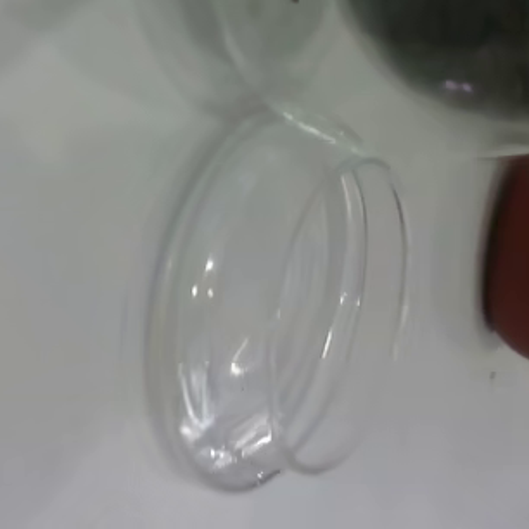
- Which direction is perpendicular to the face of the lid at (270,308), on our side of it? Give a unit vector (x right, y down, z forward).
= [0.85, 0.20, -0.48]
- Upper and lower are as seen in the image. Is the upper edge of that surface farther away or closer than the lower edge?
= closer
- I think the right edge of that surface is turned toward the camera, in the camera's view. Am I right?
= no
